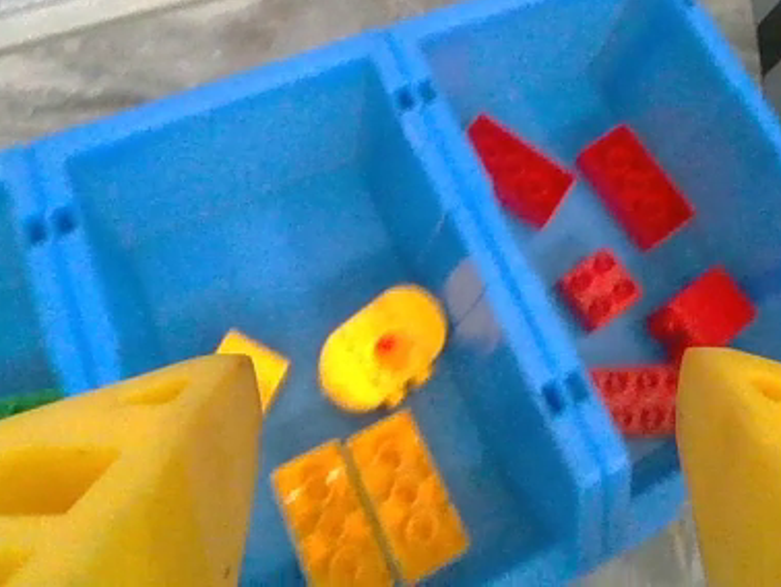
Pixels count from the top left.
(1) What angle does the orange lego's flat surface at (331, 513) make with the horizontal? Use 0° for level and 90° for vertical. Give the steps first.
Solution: Normal (right, down, forward): (0.07, -0.26, -0.96)
Up: (0.08, -0.25, -0.96)
Result: 1 deg
